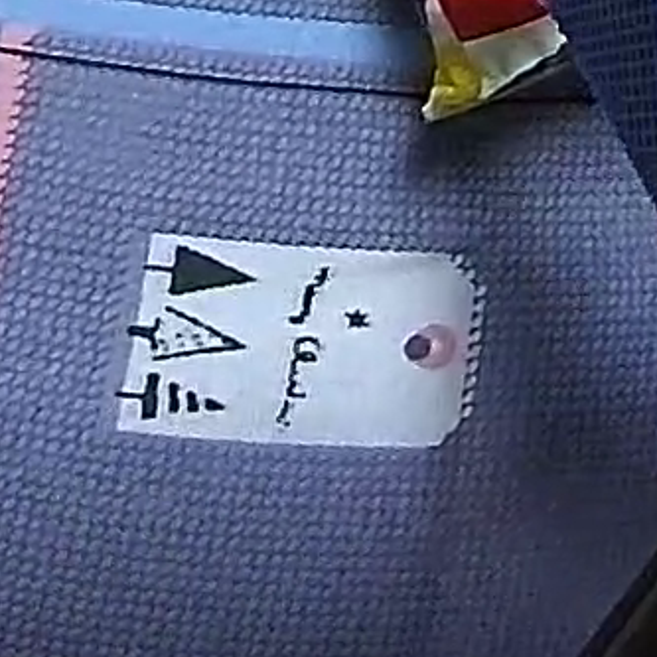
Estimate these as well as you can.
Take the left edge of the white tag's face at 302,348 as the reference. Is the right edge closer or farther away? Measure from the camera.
Farther away
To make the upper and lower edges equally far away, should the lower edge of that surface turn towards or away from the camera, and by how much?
Turn it 1° away from the camera
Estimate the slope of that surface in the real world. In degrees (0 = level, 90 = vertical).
0°
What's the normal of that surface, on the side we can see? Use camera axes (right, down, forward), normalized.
(0.21, -0.04, -0.98)
